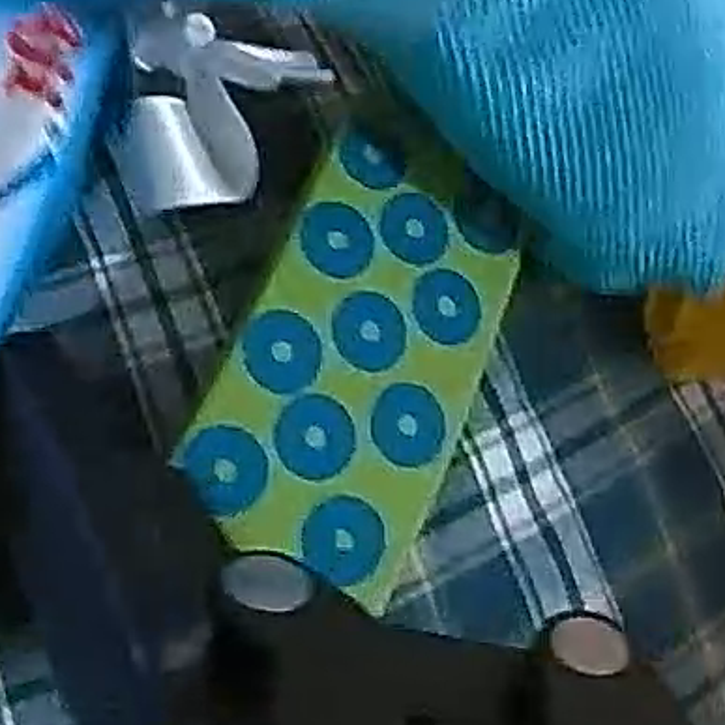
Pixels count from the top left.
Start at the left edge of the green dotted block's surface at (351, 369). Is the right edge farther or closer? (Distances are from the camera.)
Farther
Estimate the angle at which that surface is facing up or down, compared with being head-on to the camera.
22 degrees up
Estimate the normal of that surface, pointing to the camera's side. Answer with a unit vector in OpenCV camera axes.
x=0.40, y=-0.35, z=-0.84
